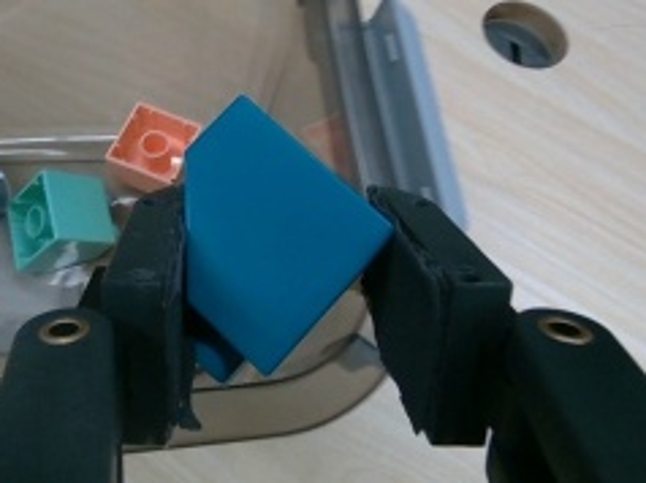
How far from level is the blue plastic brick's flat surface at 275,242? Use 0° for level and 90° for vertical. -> 20 deg
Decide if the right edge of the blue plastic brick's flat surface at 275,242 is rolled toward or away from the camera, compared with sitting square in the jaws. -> toward the camera
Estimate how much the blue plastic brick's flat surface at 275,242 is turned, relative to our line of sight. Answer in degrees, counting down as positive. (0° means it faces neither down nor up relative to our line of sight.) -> -8
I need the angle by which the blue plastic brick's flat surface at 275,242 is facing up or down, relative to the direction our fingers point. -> up by 30 deg
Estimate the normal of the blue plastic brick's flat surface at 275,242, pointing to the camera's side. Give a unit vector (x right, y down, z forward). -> (-0.05, -0.15, -0.99)
